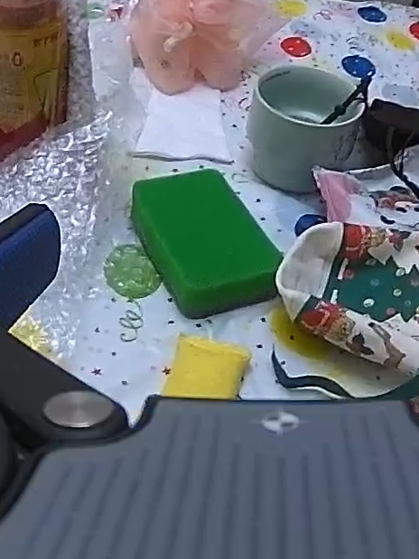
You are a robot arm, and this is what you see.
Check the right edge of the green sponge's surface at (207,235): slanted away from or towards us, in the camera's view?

away from us

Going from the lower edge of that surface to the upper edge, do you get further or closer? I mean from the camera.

further

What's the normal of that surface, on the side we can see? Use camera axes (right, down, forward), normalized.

[0.11, -0.67, -0.73]

